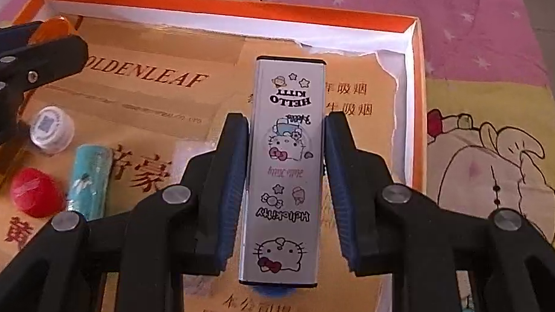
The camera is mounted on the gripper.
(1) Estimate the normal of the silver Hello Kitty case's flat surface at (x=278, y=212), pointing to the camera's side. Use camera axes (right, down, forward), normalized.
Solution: x=-0.02, y=-0.14, z=-0.99
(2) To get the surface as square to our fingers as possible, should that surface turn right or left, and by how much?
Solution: 0 degrees
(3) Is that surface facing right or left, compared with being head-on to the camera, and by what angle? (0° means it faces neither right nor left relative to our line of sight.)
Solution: 1 degree left
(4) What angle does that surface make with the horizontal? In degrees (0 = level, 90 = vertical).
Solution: 17 degrees
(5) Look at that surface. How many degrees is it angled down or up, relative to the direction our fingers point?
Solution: 42 degrees up
